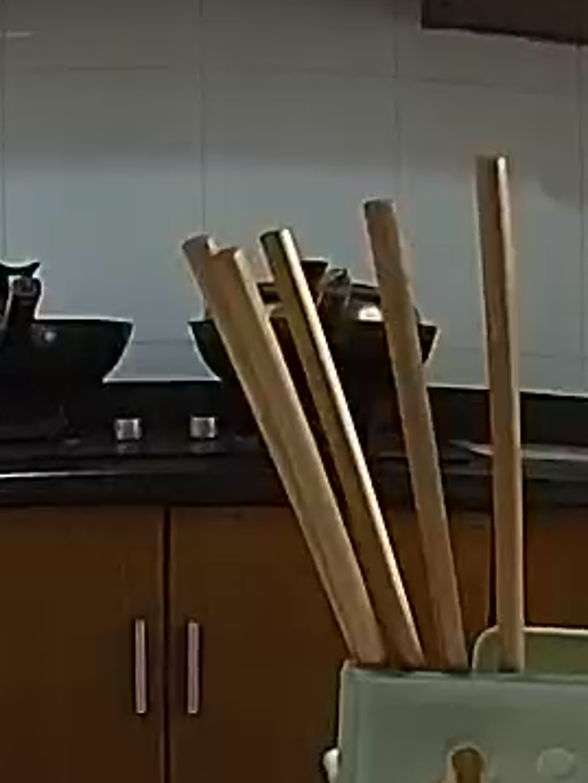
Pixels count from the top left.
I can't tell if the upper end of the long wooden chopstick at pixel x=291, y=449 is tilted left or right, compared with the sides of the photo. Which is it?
Left.
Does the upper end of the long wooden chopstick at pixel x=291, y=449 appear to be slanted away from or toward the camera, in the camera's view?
Toward.
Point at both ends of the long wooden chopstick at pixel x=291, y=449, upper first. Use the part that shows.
x=203, y=233 and x=374, y=668
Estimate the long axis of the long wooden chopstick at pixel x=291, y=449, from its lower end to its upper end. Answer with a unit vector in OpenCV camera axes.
x=-0.32, y=-0.88, z=-0.35
